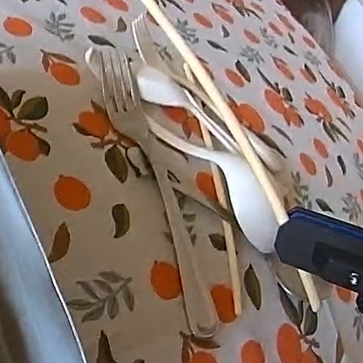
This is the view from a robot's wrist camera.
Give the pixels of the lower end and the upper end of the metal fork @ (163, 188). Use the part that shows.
(208, 337) and (97, 46)
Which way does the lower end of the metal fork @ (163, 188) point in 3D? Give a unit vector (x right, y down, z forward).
x=0.38, y=0.82, z=-0.42
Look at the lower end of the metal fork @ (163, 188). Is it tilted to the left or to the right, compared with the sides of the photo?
Right
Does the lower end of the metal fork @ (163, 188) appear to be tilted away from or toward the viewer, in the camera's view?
Toward
